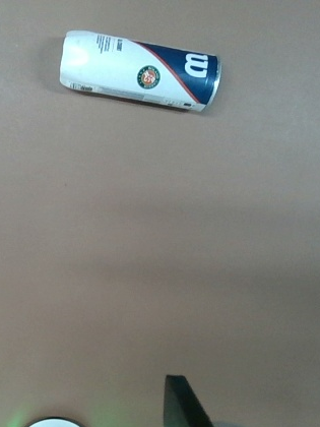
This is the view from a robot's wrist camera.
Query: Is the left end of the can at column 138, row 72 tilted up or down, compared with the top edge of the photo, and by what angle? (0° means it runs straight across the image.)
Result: 11 degrees up.
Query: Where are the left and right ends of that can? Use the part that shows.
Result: column 61, row 57 and column 217, row 88
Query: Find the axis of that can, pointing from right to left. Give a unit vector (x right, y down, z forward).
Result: (-0.95, -0.18, -0.25)
